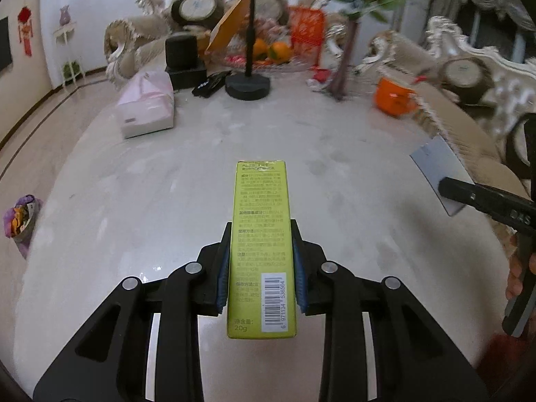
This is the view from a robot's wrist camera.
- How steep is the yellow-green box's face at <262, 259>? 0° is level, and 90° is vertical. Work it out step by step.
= Normal (right, down, forward): [-0.01, -0.49, -0.87]
Up: [0.10, -0.62, -0.78]
Result: 11°
